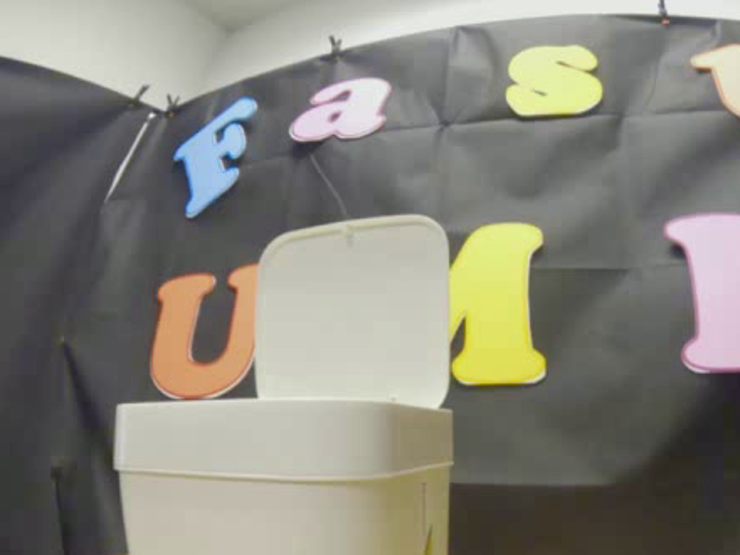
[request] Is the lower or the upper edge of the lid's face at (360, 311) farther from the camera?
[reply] upper
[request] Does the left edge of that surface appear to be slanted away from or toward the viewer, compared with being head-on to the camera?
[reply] away
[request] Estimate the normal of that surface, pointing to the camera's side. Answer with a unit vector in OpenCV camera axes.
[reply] [-0.41, -0.26, -0.87]
